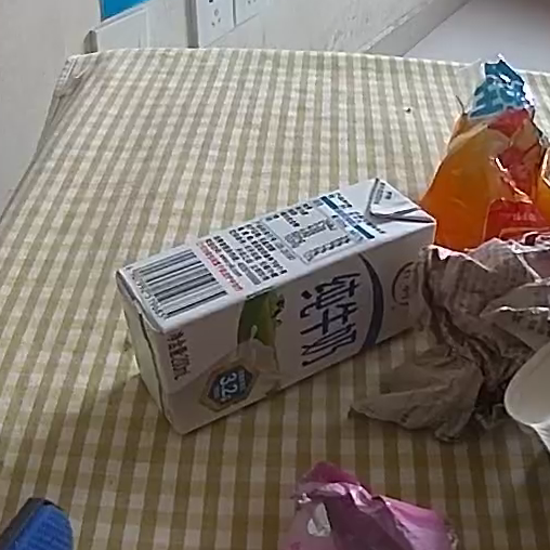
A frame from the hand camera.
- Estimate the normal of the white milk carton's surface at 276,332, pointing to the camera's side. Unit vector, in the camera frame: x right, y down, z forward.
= [0.50, 0.53, -0.68]
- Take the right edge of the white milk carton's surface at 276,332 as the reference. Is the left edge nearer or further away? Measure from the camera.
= nearer
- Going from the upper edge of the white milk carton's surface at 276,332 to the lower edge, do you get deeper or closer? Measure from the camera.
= deeper
